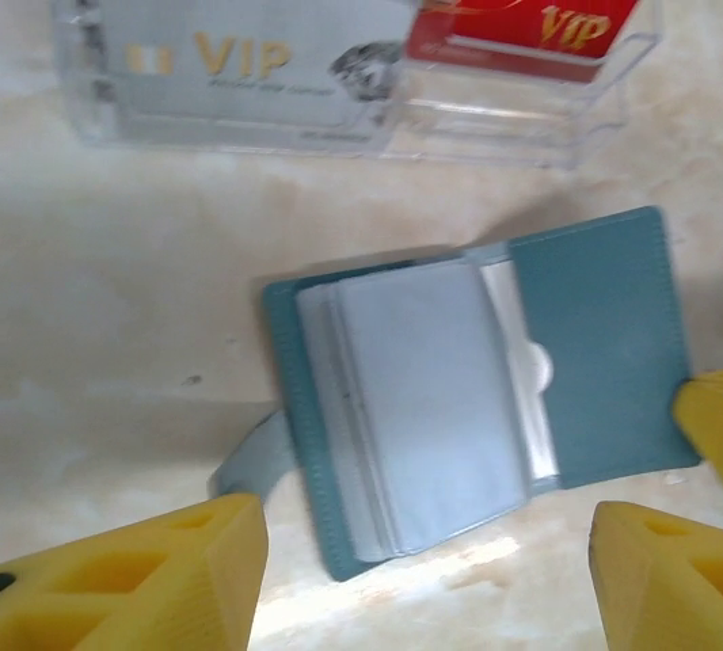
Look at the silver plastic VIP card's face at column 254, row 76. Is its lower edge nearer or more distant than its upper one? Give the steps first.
Normal (right, down, forward): (0.24, 0.82, -0.51)
Result: More distant.
